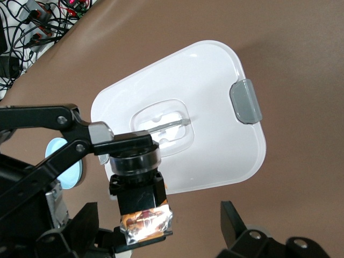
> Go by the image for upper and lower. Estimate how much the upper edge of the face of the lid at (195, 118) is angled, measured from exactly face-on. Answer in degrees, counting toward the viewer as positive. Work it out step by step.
Normal (right, down, forward): (-0.43, 0.12, -0.89)
Result: 4
